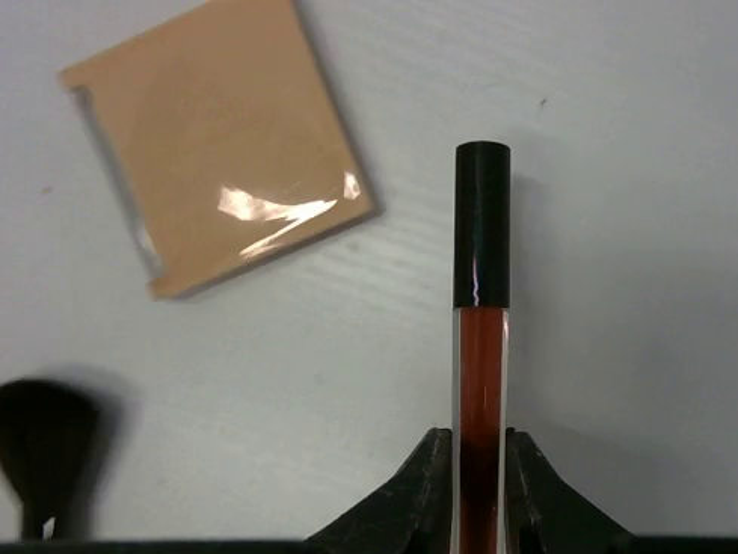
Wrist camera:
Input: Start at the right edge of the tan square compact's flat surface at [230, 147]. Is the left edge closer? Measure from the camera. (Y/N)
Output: N
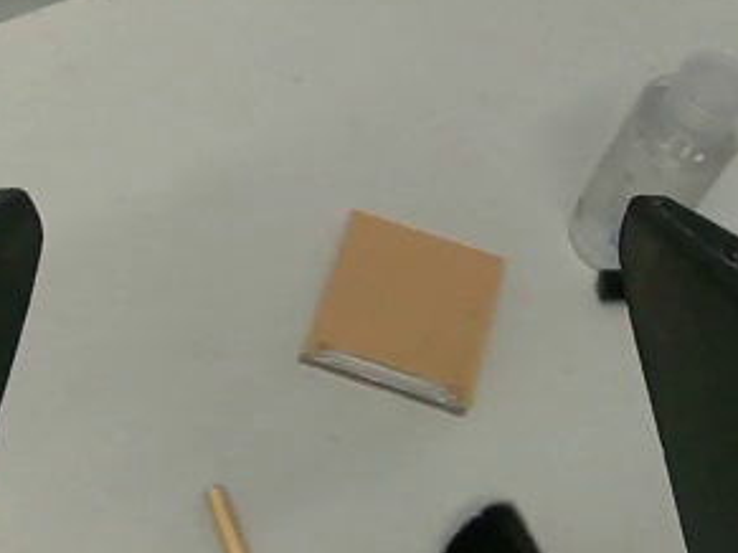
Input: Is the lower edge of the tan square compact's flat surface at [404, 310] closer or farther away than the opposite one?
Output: closer
